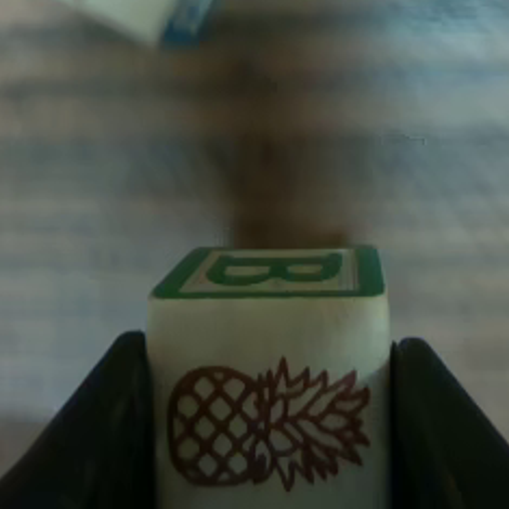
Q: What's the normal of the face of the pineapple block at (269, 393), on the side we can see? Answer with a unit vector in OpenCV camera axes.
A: x=-0.08, y=0.10, z=-0.99
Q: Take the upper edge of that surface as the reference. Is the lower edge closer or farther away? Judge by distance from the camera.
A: Farther away
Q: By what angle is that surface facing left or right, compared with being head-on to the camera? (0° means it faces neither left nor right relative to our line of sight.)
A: Left by 3 deg
